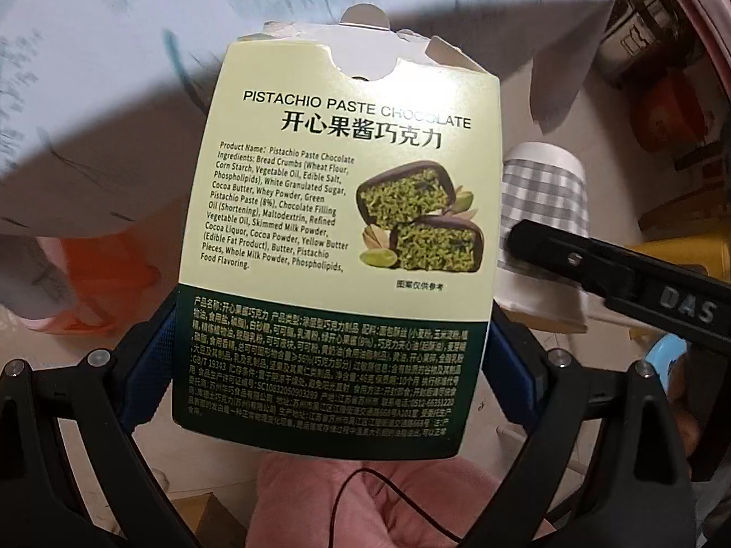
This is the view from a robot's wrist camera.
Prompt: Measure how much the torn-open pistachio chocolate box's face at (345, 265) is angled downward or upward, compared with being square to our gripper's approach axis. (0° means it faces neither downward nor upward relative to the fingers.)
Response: 24° upward

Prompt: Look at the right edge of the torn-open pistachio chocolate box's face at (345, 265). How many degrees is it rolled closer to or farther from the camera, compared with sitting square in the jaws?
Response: 2° closer to the camera

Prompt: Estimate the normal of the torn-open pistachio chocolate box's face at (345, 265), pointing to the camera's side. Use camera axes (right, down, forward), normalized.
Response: (0.07, 0.07, -0.99)

